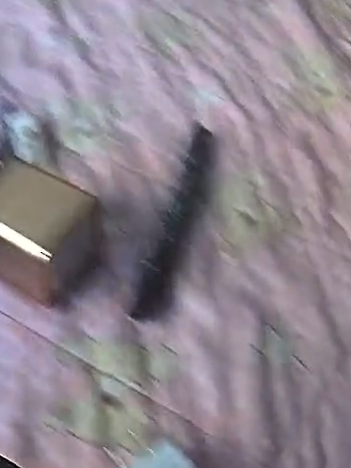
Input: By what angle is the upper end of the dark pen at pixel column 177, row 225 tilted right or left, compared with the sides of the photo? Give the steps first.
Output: Ends: upper column 209, row 127; lower column 138, row 321
Result: 20 deg right
